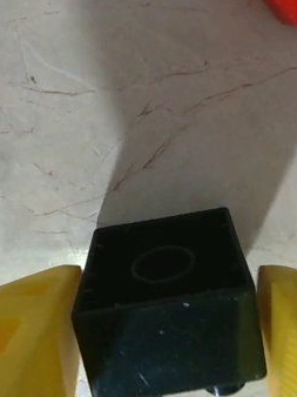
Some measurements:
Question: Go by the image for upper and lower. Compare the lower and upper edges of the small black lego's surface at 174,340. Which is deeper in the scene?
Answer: the lower edge

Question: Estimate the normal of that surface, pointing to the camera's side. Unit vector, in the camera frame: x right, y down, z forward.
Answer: [-0.02, 0.37, -0.93]

